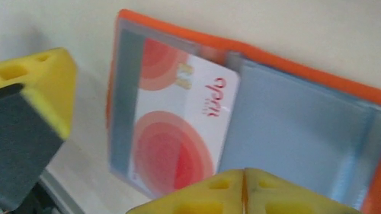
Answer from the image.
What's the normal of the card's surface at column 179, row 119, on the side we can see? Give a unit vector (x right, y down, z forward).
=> (-0.61, 0.25, -0.76)
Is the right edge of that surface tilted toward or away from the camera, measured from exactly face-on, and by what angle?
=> 41° toward
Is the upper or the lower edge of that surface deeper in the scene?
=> lower
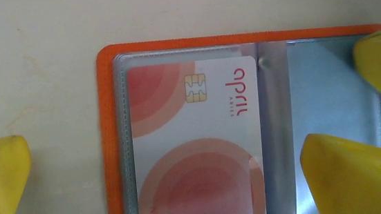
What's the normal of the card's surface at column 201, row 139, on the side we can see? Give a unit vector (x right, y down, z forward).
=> (0.25, 0.20, -0.95)
